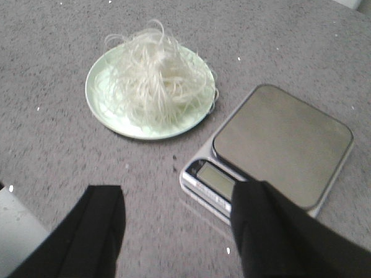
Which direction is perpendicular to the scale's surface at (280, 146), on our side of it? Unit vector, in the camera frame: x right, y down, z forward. (0.09, -0.49, -0.87)
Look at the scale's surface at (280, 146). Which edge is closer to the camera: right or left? left
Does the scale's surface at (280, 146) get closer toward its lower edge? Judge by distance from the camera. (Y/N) Y
